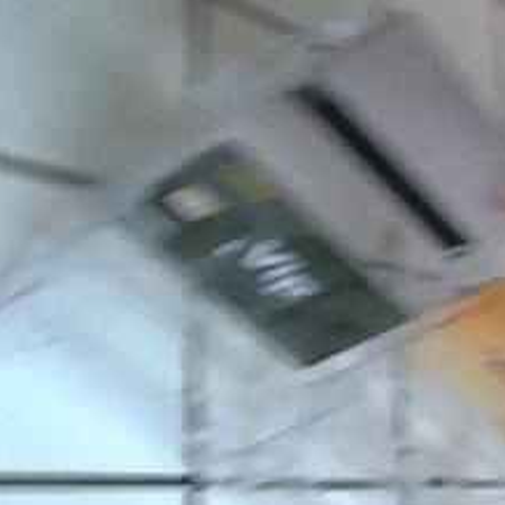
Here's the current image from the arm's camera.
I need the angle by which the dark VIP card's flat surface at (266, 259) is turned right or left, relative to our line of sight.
left by 17°

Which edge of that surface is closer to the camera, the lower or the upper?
the upper edge

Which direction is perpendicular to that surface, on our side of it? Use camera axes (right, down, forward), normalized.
[-0.25, 0.60, -0.76]

